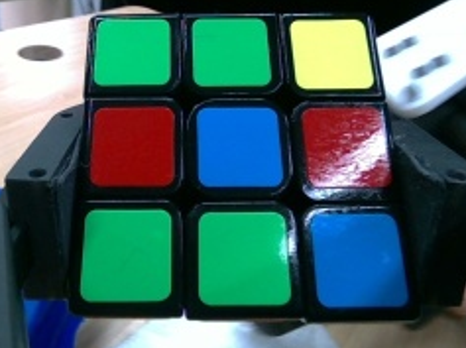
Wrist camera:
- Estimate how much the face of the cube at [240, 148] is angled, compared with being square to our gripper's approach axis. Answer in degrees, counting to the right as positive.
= -2
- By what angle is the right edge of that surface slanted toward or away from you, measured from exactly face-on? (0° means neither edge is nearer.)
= 7 deg away from me.
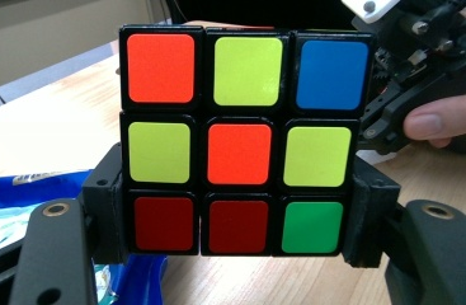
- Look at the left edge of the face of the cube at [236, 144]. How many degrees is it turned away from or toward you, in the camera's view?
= 6 deg toward me.
